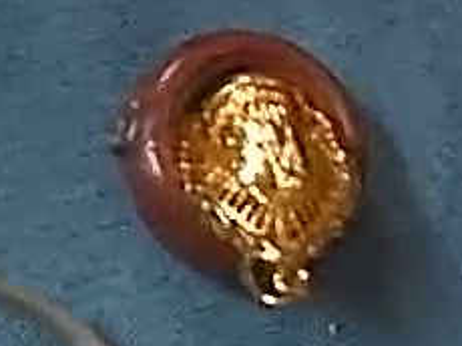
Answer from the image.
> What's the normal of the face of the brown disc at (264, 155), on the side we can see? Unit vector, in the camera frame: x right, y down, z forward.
(0.20, -0.59, -0.79)
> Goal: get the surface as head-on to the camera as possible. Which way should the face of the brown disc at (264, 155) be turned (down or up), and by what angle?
turn it down by 38°
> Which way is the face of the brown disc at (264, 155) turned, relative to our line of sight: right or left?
right
